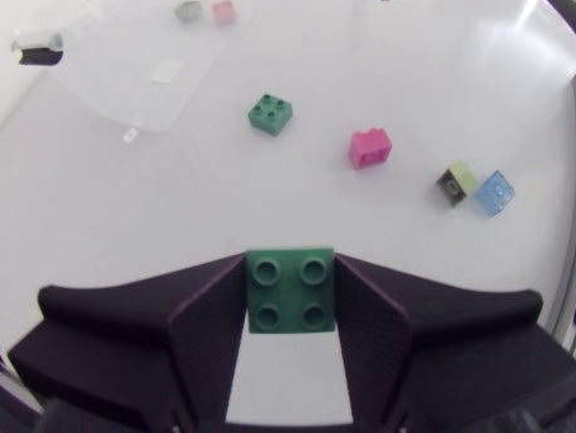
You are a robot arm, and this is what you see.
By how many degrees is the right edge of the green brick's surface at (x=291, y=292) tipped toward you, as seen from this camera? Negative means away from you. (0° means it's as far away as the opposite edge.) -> 1
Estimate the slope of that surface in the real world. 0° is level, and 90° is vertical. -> 14 degrees
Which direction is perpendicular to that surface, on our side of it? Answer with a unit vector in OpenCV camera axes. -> (-0.03, -0.06, -1.00)
